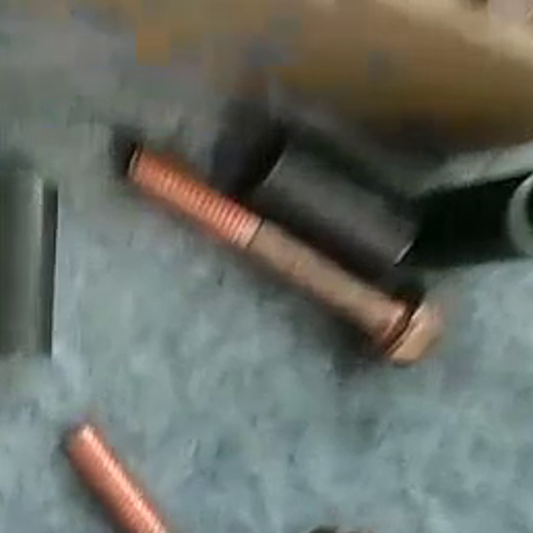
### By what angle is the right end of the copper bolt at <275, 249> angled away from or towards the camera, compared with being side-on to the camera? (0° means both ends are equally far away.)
away from the camera by 10°

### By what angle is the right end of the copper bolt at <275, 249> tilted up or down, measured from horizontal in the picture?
down by 32°

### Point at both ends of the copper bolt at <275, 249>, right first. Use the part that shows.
<430, 347> and <124, 153>

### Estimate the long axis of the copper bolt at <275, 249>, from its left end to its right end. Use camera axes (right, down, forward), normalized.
x=0.83, y=0.54, z=0.17

